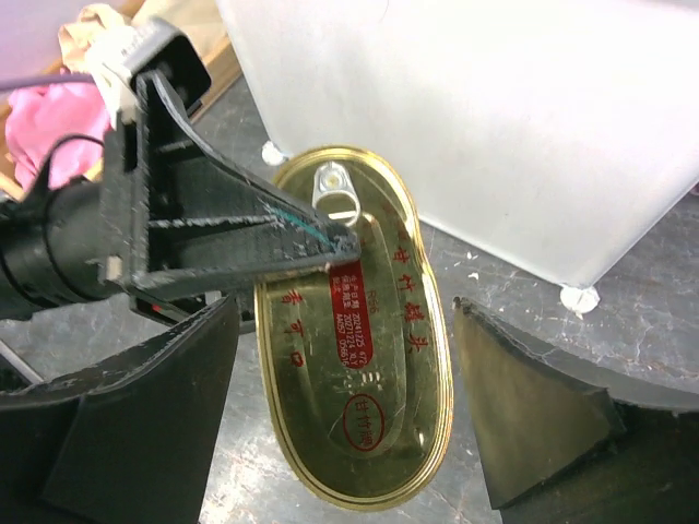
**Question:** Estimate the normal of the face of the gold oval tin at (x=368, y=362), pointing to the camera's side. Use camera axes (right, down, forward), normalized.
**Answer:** (-0.08, -0.36, -0.93)

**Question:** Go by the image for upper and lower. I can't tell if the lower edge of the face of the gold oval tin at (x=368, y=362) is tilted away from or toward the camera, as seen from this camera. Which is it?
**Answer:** toward

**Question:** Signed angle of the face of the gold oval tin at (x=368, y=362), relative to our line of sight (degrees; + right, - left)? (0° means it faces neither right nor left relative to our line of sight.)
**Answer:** -2

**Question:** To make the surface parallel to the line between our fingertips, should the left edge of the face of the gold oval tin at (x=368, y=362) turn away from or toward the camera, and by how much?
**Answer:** turn it toward the camera by 5°

